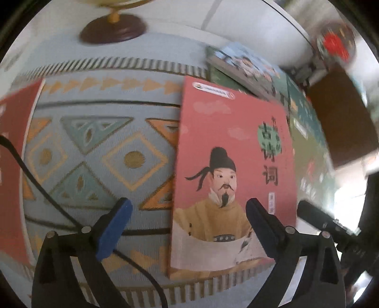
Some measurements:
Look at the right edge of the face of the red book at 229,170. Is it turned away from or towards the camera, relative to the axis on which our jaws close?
Away.

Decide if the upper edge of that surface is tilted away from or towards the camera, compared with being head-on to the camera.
Away.

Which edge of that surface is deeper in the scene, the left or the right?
Right.

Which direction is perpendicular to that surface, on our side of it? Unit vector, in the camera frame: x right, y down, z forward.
x=0.25, y=-0.29, z=-0.92

